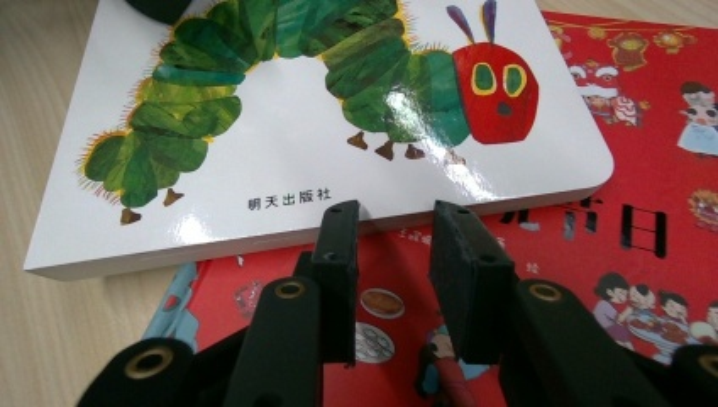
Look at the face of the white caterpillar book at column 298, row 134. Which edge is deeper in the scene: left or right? left
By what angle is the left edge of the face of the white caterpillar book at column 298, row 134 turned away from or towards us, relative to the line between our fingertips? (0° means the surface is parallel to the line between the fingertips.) away by 5°
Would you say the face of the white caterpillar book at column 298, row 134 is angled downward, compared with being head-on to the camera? no
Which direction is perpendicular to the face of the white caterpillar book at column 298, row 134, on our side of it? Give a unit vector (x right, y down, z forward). x=-0.08, y=-0.43, z=-0.90
